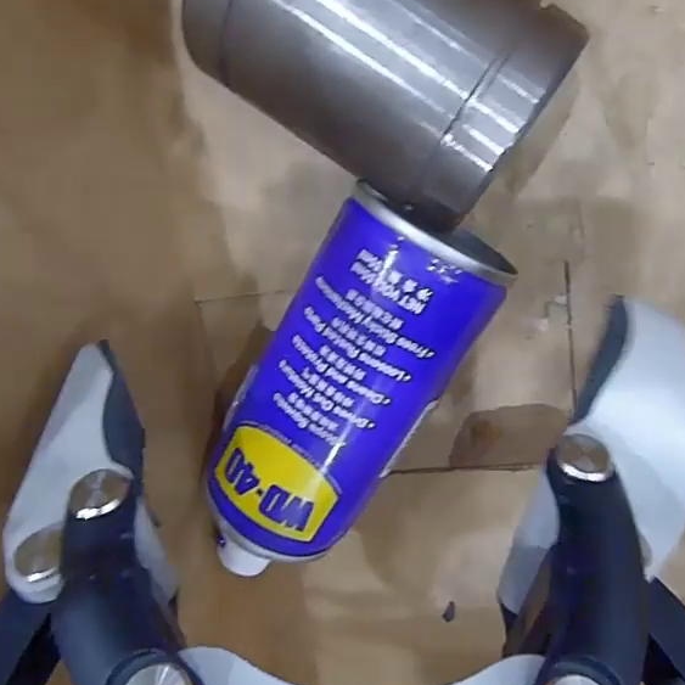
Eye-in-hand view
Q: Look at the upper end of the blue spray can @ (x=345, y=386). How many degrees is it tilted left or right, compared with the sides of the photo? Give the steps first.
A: Ends: upper (x=443, y=217); lower (x=235, y=572)
Result: Right by 30 deg.
